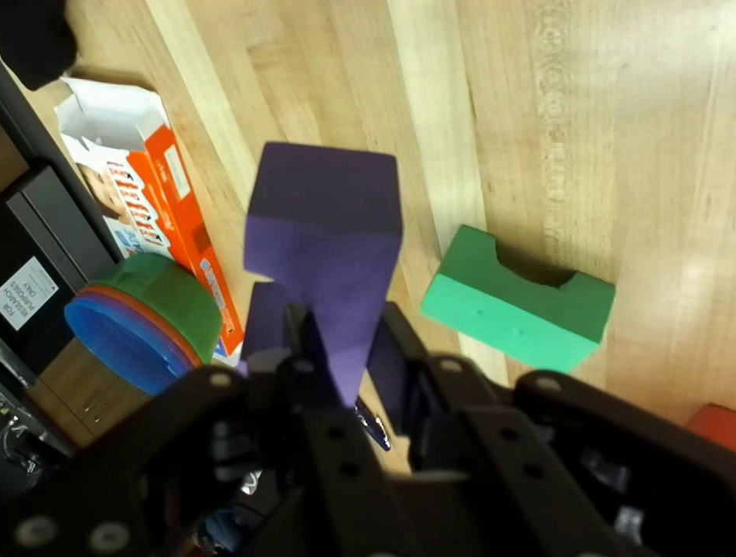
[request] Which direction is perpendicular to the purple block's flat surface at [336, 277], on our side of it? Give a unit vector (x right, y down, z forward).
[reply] [-0.02, 0.55, -0.84]
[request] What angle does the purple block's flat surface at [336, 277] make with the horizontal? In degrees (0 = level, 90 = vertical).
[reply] 28 deg.
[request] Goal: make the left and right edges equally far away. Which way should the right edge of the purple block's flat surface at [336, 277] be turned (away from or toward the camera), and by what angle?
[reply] Turn it away from the camera by 4 deg.
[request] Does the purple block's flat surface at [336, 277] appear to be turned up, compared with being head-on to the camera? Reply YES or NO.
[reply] NO
